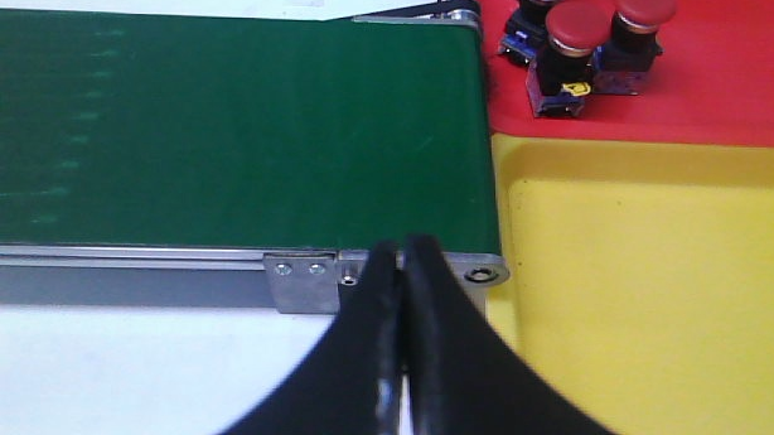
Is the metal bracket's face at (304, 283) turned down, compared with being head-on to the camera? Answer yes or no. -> yes
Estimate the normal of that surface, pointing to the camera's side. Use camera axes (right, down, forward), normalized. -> [-0.03, 0.87, -0.49]
